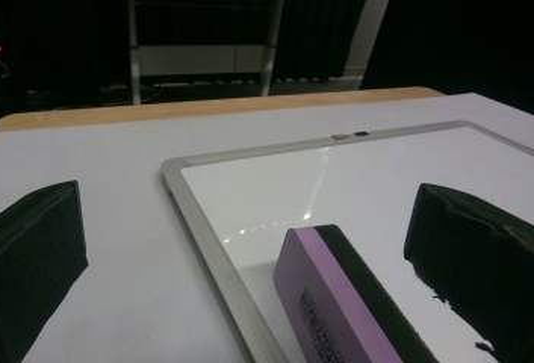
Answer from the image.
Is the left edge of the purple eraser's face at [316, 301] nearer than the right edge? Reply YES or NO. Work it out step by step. Normal (right, down, forward): [-0.92, 0.07, -0.40]
Result: NO
